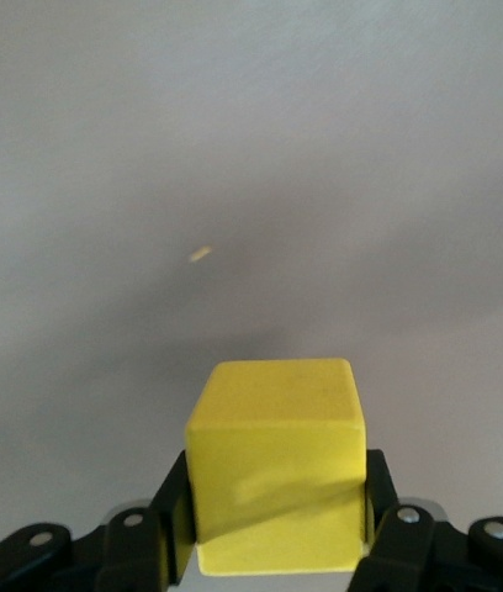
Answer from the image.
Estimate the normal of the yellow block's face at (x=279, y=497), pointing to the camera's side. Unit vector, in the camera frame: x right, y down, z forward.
[-0.14, 0.19, -0.97]
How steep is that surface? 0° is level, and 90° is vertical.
12°
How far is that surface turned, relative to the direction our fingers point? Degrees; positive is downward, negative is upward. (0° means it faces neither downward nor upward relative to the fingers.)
5
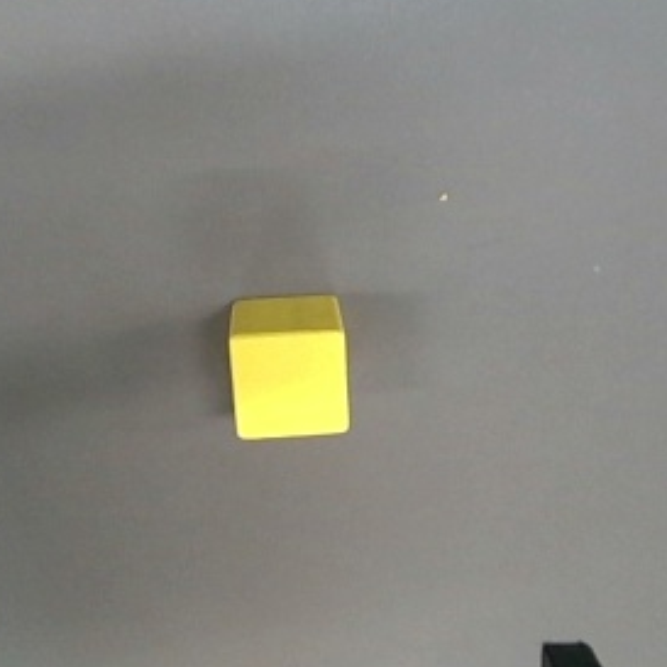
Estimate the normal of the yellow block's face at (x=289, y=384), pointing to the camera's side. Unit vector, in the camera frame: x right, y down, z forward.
[0.03, 0.33, -0.95]
